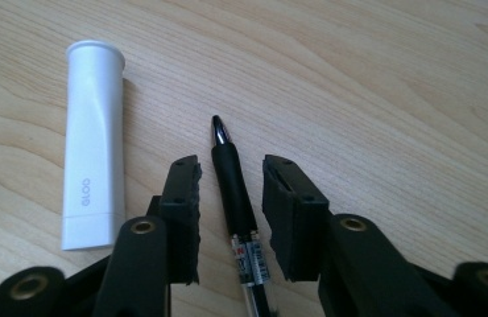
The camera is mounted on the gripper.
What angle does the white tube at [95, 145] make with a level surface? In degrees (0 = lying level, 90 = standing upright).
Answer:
2°
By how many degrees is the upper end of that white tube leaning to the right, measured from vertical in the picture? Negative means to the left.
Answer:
0
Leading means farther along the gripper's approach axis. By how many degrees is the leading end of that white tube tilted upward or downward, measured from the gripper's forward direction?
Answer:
Upward by 54°
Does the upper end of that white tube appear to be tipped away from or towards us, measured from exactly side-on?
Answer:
Away from us
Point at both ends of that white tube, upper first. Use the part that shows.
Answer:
[96, 41] and [95, 247]
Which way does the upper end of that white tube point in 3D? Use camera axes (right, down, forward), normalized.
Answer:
[-0.15, -0.94, 0.29]
